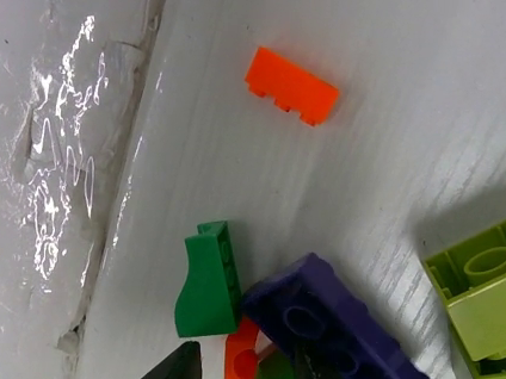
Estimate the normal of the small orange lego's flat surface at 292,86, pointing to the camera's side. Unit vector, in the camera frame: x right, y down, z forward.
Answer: [-0.19, 0.22, -0.96]
